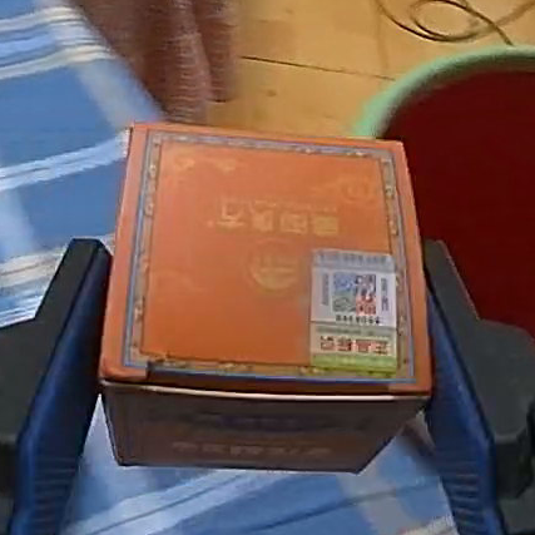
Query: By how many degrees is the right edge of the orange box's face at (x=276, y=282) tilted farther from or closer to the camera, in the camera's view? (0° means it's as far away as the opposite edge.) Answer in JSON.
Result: {"direction": "farther", "degrees": 6}
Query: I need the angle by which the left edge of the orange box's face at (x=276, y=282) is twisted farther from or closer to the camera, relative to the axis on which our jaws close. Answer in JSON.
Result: {"direction": "closer", "degrees": 4}
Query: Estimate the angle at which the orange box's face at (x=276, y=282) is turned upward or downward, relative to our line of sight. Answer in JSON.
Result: {"direction": "up", "degrees": 24}
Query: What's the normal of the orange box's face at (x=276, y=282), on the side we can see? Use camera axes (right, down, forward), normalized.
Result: (0.08, -0.43, -0.90)
